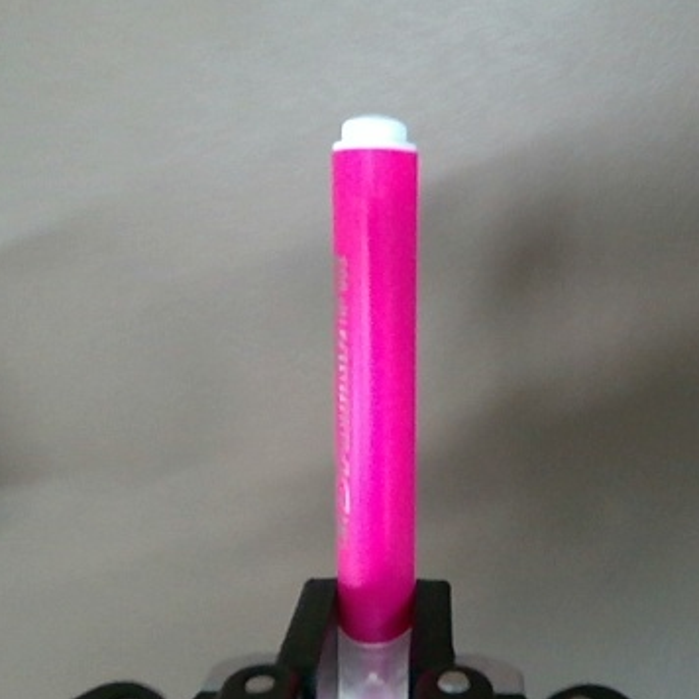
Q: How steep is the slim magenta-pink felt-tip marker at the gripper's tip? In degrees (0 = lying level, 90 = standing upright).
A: 6°
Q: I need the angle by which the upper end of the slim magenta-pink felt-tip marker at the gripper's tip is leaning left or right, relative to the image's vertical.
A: 0°
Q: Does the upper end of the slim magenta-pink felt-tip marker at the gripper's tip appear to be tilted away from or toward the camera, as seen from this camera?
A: toward
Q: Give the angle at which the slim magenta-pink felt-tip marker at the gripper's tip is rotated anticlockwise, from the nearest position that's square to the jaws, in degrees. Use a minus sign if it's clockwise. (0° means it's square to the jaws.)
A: -2
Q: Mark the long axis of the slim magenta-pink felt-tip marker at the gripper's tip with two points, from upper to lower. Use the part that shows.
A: (375, 116) and (378, 643)
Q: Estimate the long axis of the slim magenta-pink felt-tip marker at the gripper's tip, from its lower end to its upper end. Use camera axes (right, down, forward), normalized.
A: [-0.01, -0.97, -0.22]
